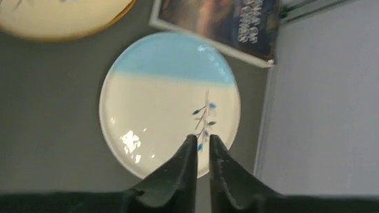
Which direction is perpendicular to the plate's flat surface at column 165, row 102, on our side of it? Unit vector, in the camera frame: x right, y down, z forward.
x=0.45, y=-0.02, z=-0.89
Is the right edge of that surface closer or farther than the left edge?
farther
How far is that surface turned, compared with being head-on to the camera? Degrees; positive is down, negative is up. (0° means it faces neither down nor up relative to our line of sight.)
-2
